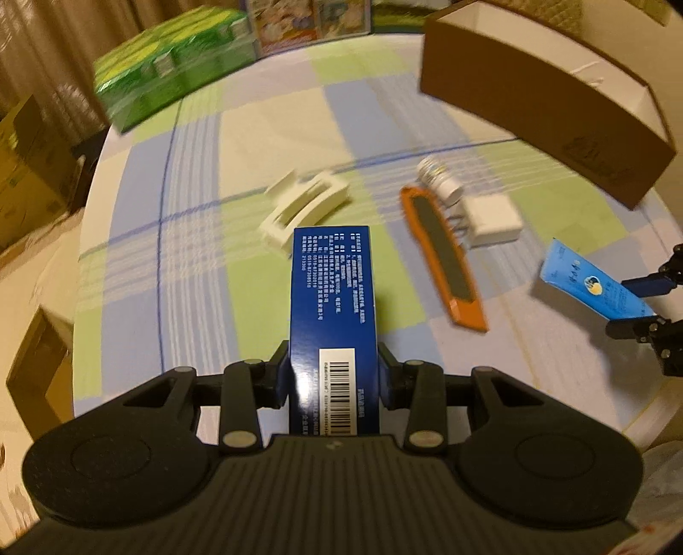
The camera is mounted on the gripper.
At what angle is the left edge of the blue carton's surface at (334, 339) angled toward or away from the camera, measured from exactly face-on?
1° away from the camera
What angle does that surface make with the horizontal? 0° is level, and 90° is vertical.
4°
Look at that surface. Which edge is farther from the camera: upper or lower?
the upper edge
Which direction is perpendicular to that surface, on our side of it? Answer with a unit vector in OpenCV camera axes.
[0.00, -0.39, -0.92]
